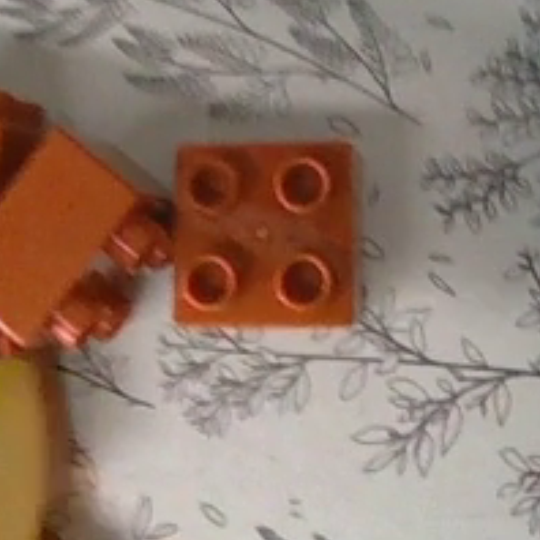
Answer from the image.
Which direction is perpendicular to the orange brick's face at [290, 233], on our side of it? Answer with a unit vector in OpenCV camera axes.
(-0.14, -0.02, -0.99)
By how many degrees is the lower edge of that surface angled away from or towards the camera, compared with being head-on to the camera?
Towards the camera by 3 degrees.
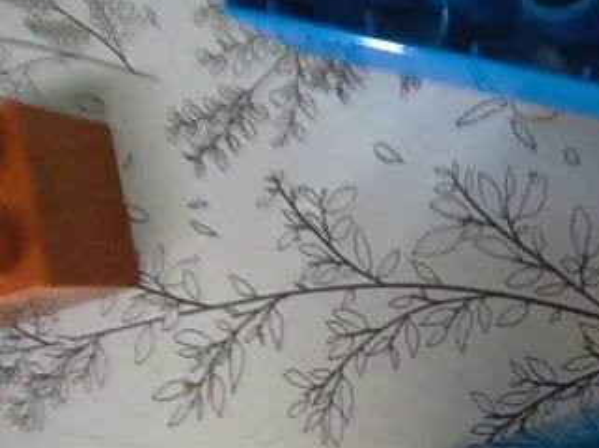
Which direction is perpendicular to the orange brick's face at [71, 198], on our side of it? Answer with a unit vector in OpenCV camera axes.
(0.84, -0.26, -0.47)
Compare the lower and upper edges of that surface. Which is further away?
The upper edge.
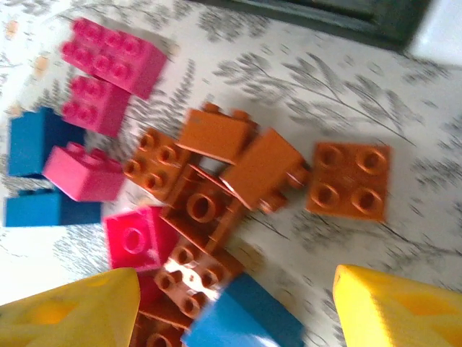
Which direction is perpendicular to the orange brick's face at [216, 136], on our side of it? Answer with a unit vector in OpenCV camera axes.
(-0.35, -0.12, -0.93)
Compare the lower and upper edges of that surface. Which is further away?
The upper edge.
